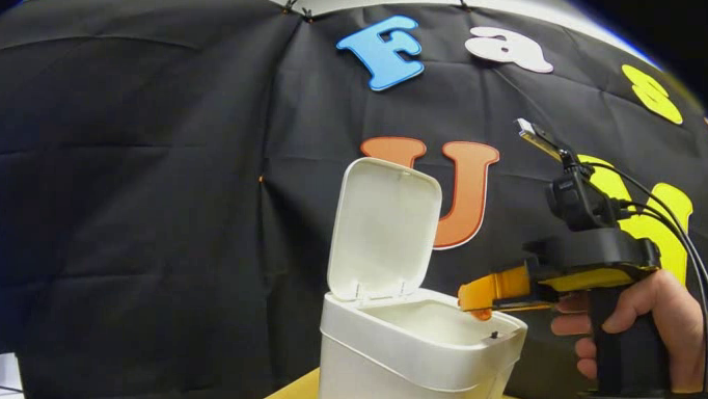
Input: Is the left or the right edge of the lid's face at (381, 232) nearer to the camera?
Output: Left.
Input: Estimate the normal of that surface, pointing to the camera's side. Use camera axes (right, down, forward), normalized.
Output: x=0.67, y=0.05, z=-0.74
